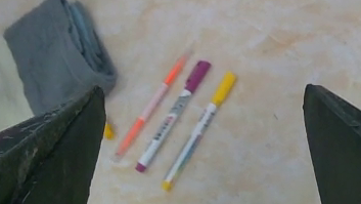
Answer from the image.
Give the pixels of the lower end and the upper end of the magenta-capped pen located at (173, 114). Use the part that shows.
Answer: (138, 171) and (206, 61)
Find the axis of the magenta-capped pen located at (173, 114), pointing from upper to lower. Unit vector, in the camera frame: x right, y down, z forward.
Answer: [-0.51, 0.83, -0.23]
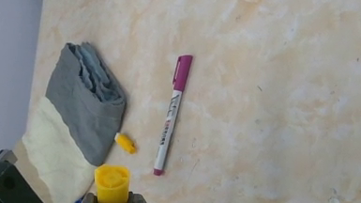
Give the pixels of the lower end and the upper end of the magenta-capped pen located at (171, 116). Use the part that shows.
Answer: (157, 175) and (186, 54)
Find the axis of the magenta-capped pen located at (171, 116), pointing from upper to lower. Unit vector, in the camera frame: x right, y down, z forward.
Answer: [-0.23, 0.97, -0.07]
